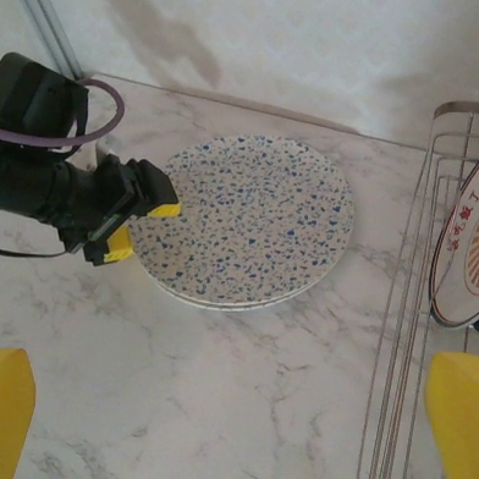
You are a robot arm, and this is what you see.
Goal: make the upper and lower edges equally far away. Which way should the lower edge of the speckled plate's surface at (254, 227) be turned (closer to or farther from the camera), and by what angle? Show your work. Normal (right, down, forward): (-0.16, -0.60, -0.78)
Result: turn it farther from the camera by 39 degrees
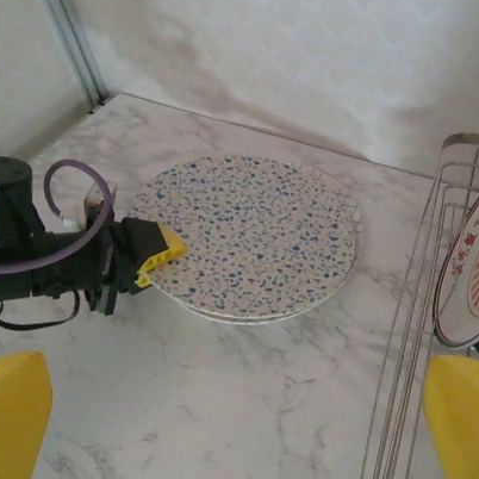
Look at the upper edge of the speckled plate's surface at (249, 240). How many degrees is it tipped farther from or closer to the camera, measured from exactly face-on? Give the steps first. Normal (right, down, forward): (0.08, -0.68, -0.72)
Result: farther from the camera by 43 degrees
